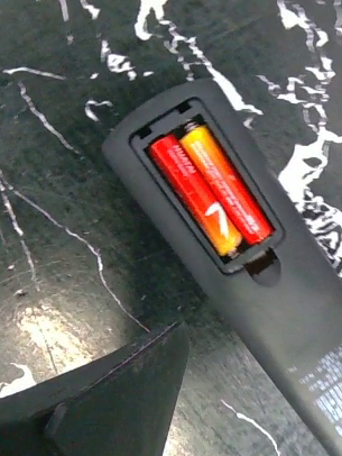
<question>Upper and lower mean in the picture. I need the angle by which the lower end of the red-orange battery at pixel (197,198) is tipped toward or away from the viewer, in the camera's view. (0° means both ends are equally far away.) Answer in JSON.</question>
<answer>{"direction": "away", "degrees": 2}</answer>
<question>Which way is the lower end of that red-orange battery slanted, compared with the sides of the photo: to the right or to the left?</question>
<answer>right</answer>
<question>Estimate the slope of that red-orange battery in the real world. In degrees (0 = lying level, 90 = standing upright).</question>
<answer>2°</answer>
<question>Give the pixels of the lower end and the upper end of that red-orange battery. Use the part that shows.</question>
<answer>(236,251) and (156,140)</answer>
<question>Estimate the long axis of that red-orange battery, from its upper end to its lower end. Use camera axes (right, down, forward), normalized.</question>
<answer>(0.59, 0.81, 0.05)</answer>
